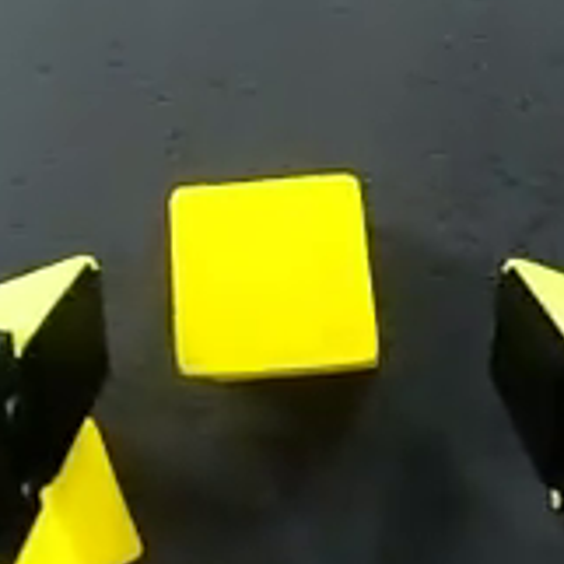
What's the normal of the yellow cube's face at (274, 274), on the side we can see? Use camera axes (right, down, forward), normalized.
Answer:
(-0.12, -0.14, -0.98)
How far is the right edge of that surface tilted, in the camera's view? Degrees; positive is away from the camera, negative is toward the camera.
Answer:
-8
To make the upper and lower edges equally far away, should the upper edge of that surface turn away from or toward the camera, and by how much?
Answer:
Turn it 8° toward the camera.
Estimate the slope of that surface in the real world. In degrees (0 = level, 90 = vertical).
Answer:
0°.
